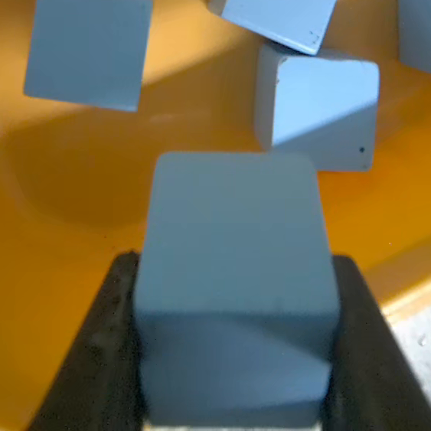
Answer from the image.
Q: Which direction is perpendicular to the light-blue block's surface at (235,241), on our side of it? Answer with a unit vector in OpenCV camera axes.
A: x=-0.06, y=-0.67, z=-0.74
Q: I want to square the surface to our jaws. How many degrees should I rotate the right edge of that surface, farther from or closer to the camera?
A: turn it farther from the camera by 2 degrees
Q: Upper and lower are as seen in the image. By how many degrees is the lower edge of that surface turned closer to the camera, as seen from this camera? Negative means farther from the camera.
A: 40
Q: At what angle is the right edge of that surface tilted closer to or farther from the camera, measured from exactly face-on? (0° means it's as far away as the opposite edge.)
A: closer to the camera by 3 degrees
